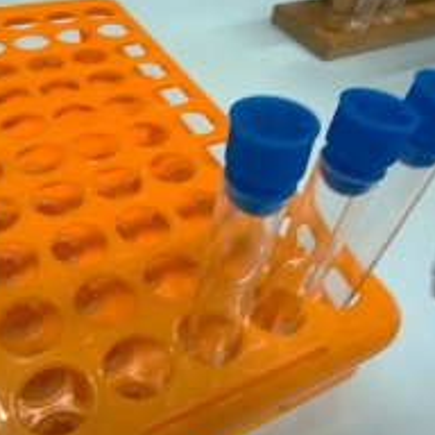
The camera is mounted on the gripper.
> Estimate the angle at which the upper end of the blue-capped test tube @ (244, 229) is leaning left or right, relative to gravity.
1° left.
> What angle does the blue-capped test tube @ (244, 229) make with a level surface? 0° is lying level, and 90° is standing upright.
88°.
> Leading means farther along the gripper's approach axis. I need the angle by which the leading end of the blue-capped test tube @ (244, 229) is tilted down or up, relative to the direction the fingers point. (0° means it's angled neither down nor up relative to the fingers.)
62° down.
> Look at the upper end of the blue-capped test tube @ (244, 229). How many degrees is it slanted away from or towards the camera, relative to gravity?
1° towards.
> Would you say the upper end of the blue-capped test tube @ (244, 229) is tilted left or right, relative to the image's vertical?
Right.
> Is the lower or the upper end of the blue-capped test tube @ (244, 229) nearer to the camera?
Upper.
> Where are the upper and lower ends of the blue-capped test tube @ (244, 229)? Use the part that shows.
(281, 98) and (206, 362)
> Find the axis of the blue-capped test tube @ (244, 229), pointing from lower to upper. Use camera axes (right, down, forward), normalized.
(0.15, -0.66, -0.74)
